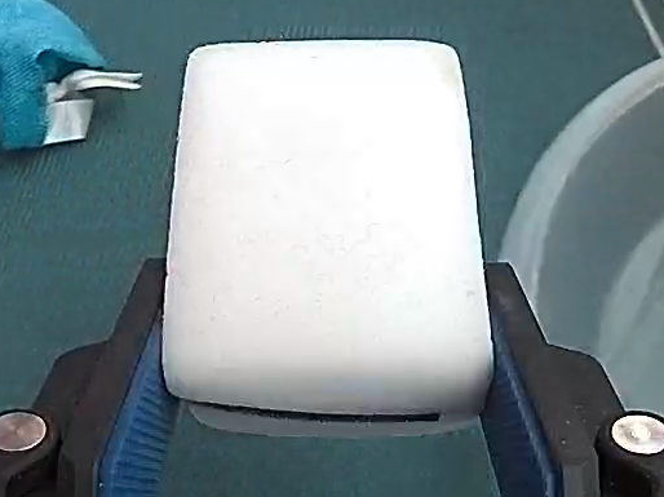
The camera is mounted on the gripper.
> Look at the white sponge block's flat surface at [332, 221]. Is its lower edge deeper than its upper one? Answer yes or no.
no
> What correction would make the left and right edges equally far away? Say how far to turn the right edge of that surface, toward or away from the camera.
turn it 3 deg away from the camera
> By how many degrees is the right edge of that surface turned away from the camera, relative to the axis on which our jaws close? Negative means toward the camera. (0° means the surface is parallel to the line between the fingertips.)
-4
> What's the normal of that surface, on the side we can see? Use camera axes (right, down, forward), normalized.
[-0.05, -0.46, -0.89]
